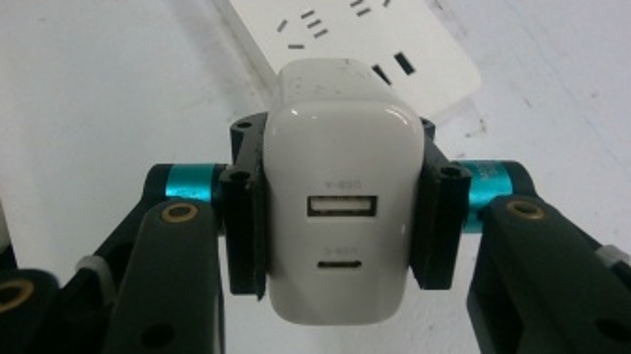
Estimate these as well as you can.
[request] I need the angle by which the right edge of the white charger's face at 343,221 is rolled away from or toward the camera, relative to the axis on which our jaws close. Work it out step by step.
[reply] Normal (right, down, forward): [0.06, 0.38, -0.92]
Line between the fingertips: [1.00, 0.00, 0.06]
Result: 0 degrees
